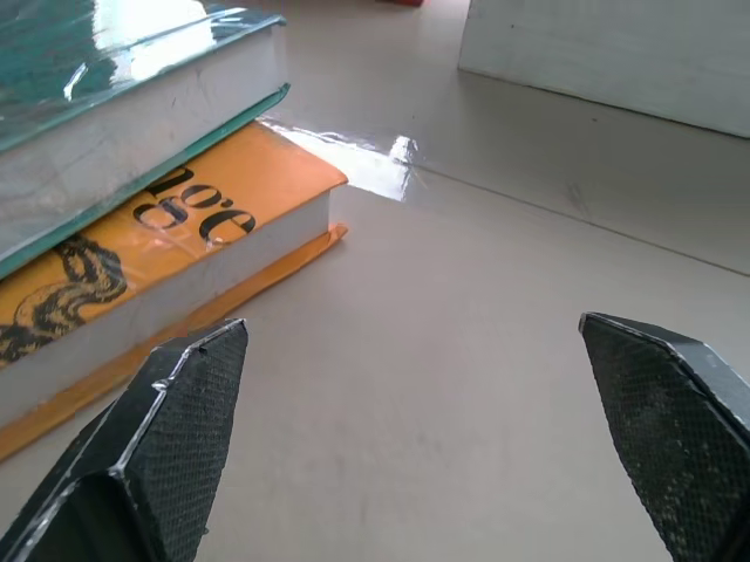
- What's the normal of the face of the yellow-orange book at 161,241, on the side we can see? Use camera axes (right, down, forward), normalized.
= [0.09, -0.69, -0.72]
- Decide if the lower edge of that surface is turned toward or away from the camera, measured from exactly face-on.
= toward
